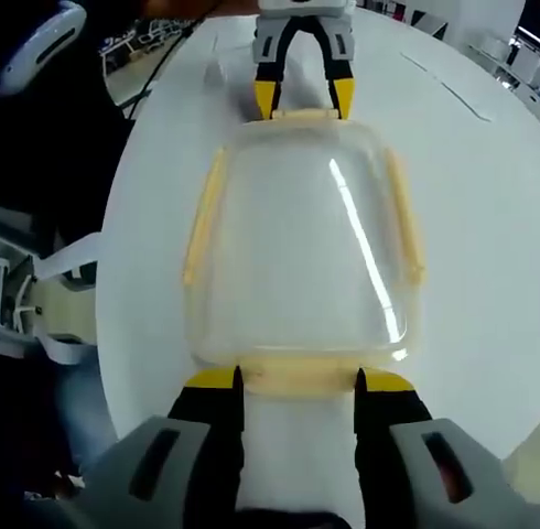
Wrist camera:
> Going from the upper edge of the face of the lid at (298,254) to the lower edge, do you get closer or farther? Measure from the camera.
closer
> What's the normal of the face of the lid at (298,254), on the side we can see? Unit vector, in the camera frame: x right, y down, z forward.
[-0.12, -0.33, -0.94]
